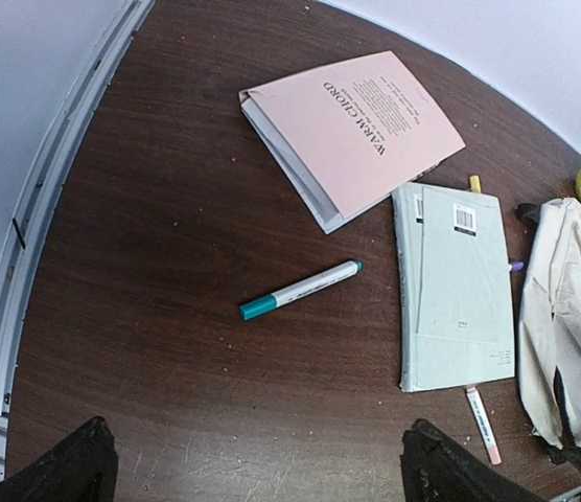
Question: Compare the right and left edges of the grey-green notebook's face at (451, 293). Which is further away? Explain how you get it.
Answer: Normal (right, down, forward): [0.20, -0.24, -0.95]
Result: the right edge

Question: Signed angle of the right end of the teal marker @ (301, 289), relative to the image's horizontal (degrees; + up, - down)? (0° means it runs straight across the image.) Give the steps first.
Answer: Ends: right (361, 263); left (240, 315)
Result: 23

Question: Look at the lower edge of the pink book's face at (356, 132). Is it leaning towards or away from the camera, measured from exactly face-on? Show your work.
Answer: Normal (right, down, forward): [0.27, -0.29, -0.92]
Result: towards the camera

